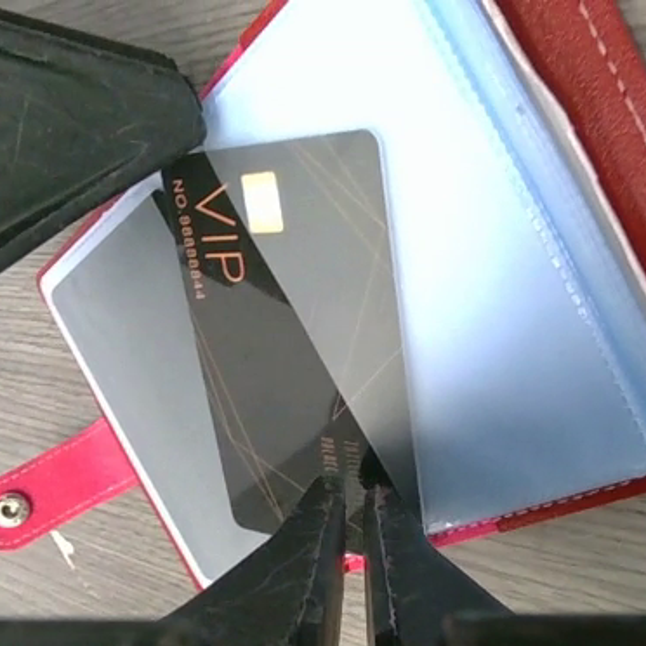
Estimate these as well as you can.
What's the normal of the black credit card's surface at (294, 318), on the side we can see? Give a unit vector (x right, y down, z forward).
(-0.60, 0.25, -0.76)
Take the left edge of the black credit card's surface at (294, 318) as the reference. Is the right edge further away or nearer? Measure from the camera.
Nearer
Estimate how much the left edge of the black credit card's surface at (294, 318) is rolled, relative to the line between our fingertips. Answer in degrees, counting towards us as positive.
-34
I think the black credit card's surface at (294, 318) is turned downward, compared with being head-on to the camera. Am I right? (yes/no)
Yes
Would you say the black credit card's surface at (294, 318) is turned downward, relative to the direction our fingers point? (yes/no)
No
